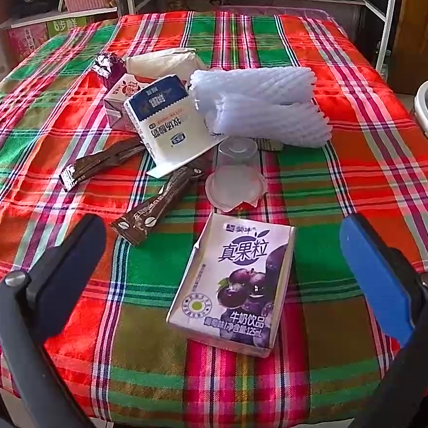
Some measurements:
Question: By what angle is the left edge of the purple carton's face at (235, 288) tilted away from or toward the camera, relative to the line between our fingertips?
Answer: Away by 5°

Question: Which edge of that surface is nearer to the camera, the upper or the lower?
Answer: Lower

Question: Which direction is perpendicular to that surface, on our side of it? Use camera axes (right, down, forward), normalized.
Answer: x=-0.10, y=-0.62, z=-0.78

